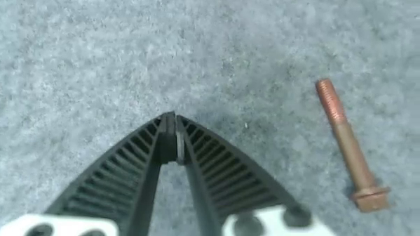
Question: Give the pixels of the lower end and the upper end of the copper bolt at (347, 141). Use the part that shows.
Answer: (374, 210) and (322, 79)

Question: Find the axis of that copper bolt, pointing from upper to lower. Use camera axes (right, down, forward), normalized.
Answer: (0.17, 0.92, -0.36)

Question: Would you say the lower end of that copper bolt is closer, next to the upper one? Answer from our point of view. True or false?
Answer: true

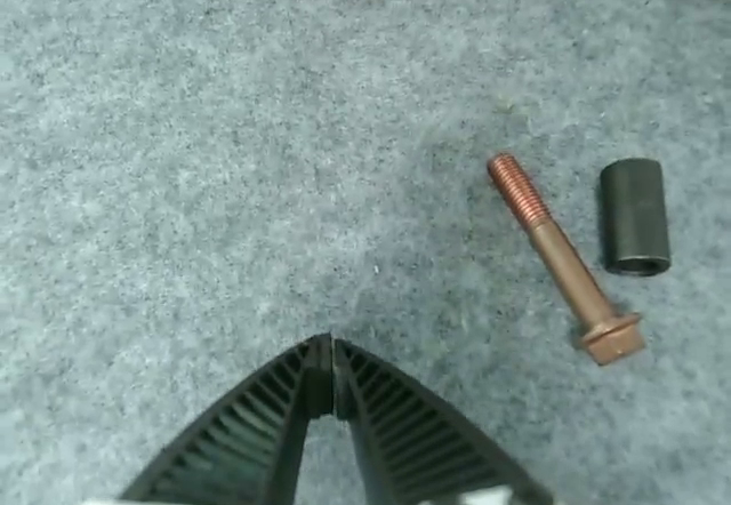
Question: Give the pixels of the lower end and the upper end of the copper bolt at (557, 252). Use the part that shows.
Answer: (623, 357) and (497, 155)

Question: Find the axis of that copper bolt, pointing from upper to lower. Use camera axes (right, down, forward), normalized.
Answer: (0.36, 0.83, -0.44)

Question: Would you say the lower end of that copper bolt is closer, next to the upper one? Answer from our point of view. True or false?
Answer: true

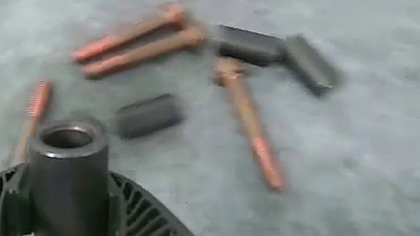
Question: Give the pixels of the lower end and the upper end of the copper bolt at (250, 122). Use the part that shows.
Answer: (280, 190) and (223, 57)

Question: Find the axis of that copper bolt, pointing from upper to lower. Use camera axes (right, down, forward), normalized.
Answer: (0.33, 0.89, -0.31)

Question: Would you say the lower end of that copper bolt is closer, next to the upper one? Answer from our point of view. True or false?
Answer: true

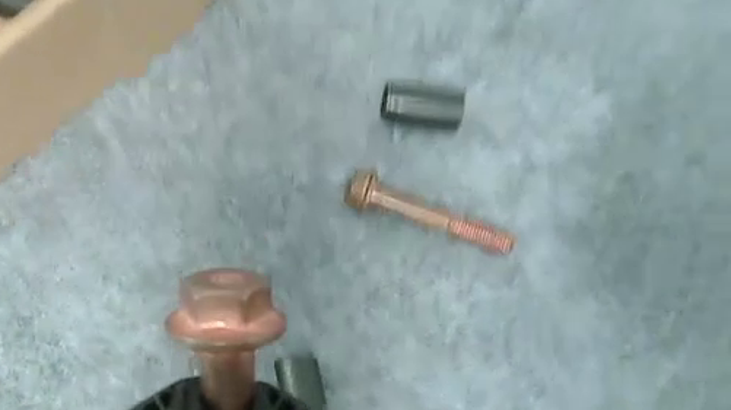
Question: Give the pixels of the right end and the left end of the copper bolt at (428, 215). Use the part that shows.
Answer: (513, 246) and (348, 184)

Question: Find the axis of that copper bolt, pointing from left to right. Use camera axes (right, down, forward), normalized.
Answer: (0.93, 0.36, 0.11)

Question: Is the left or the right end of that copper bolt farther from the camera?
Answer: the right end

